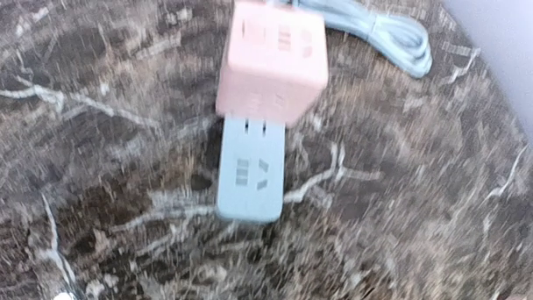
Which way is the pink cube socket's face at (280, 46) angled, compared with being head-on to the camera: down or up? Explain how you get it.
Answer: Normal (right, down, forward): x=0.26, y=-0.33, z=-0.90
Result: up
